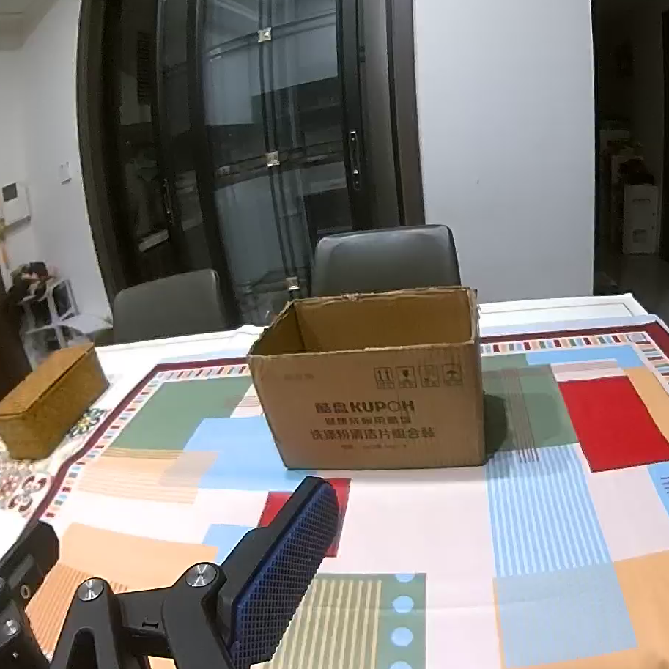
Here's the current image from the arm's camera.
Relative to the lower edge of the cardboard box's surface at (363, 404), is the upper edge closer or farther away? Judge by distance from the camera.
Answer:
closer
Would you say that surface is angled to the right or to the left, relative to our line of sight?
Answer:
to the left
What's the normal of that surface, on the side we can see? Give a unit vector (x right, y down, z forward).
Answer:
[-0.28, 0.46, -0.84]
